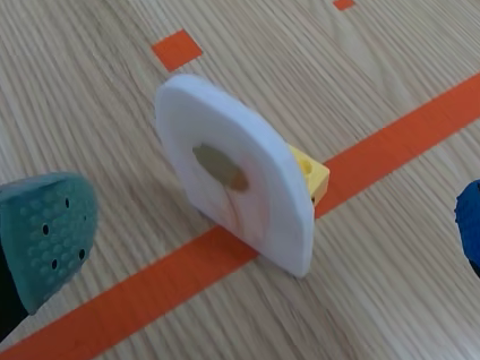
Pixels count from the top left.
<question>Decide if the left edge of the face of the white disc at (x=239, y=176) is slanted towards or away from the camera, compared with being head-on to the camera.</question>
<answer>away from the camera</answer>
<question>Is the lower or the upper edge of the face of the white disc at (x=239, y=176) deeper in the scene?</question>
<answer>the lower edge</answer>
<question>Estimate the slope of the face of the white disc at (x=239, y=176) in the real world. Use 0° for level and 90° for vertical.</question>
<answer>86 degrees</answer>
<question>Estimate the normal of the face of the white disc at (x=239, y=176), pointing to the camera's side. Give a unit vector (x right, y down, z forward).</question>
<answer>x=-0.59, y=0.72, z=-0.36</answer>
